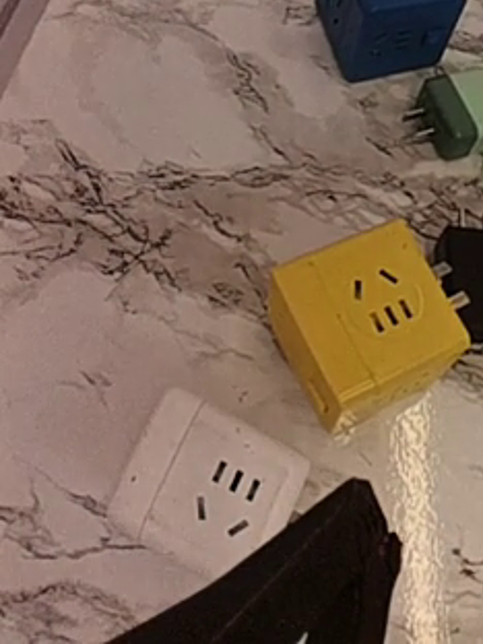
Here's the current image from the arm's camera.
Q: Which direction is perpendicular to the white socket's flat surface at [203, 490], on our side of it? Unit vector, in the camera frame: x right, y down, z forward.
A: (-0.02, -0.31, -0.95)
